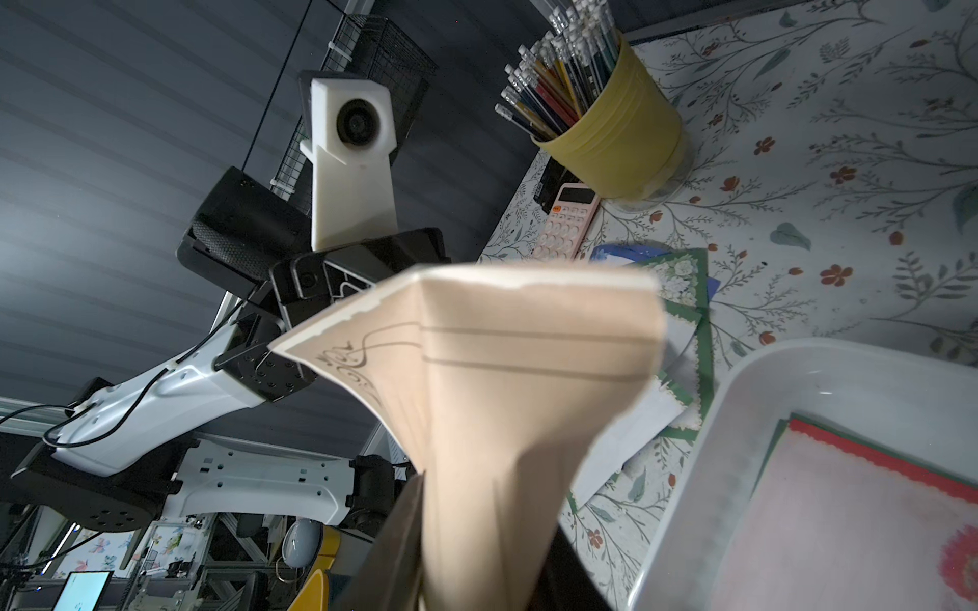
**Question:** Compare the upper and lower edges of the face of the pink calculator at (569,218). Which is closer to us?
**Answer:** Lower

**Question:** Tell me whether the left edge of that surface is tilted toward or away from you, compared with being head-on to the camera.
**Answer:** Away

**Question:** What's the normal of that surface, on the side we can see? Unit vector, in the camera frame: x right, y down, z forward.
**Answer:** x=-0.80, y=-0.29, z=-0.53

